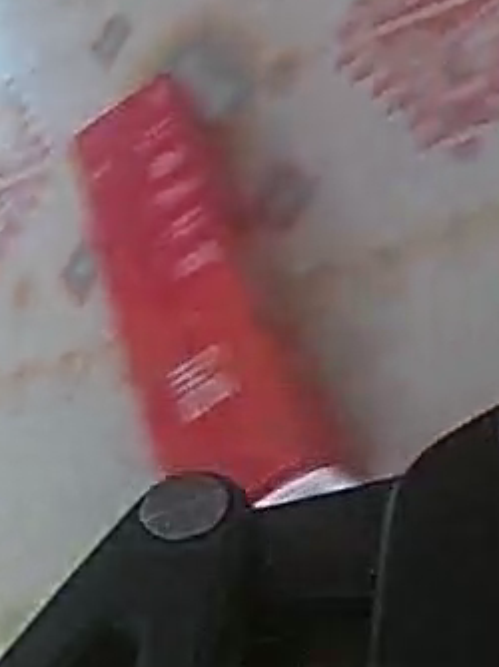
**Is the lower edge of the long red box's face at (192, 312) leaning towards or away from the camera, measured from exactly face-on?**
Towards the camera.

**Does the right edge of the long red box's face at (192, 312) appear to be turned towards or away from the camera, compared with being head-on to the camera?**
Towards the camera.

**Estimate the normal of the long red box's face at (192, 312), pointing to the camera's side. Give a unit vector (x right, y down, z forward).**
[-0.56, -0.44, -0.71]

